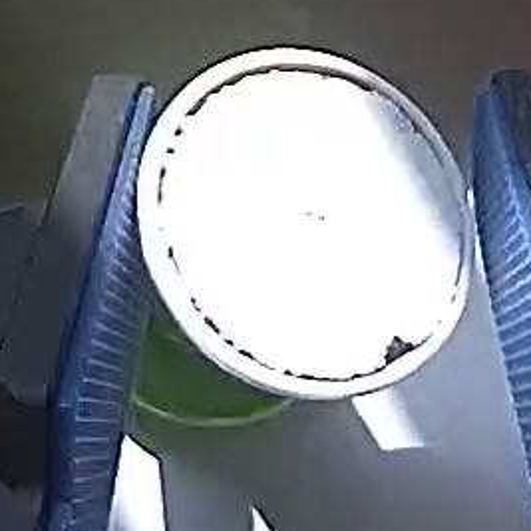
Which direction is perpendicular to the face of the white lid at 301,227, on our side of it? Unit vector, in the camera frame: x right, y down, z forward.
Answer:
[0.28, -0.23, -0.93]
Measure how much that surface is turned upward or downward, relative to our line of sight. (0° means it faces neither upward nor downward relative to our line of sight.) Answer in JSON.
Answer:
{"direction": "up", "degrees": 16}
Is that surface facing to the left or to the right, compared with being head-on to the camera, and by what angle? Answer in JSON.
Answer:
{"direction": "right", "degrees": 18}
